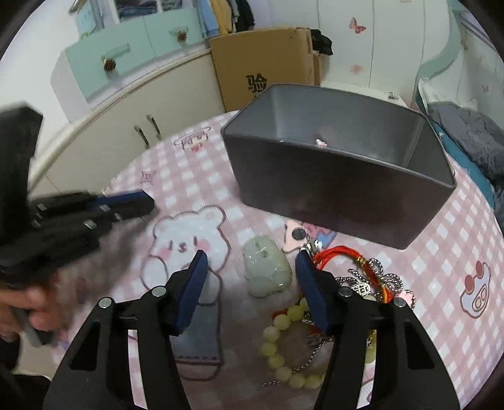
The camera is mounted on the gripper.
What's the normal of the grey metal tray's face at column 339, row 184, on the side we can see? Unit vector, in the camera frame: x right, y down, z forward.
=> x=-0.42, y=0.75, z=-0.51
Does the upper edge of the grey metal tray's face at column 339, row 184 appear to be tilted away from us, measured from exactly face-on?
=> No.
